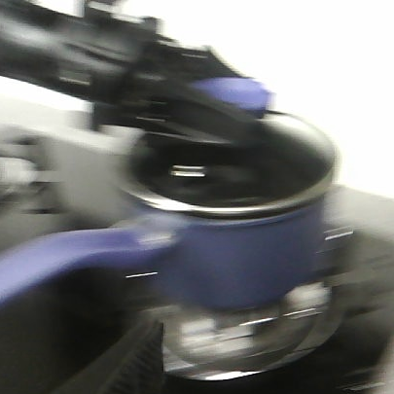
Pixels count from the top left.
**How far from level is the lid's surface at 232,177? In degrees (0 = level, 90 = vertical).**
3°.

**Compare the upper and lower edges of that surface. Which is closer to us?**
The lower edge.

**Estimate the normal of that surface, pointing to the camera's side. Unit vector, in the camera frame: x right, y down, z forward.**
(-0.03, -0.85, -0.53)

